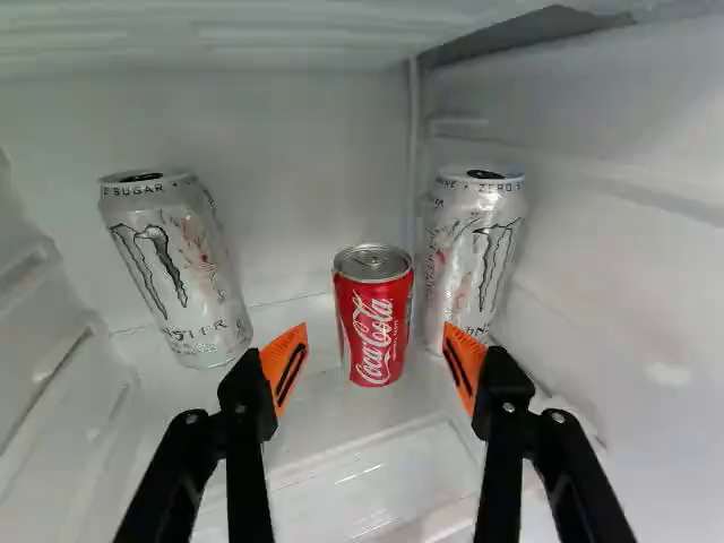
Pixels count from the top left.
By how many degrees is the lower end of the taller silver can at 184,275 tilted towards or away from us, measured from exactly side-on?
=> 25 degrees away
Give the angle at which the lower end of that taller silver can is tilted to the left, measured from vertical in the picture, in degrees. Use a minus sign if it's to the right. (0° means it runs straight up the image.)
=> -24
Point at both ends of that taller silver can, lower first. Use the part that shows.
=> 225,364 and 137,169
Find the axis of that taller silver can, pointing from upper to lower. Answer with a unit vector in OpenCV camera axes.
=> (0.06, 0.87, 0.48)
